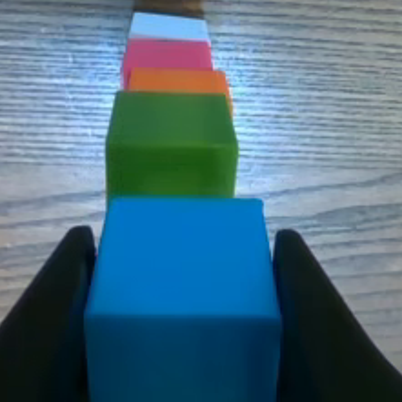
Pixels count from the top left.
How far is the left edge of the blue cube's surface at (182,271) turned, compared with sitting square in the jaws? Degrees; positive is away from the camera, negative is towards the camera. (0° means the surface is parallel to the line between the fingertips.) 0
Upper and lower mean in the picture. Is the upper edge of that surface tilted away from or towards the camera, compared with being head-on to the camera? away
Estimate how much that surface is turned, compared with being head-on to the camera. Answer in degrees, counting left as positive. -2
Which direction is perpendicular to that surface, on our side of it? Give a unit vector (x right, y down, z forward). x=0.04, y=-0.75, z=-0.66
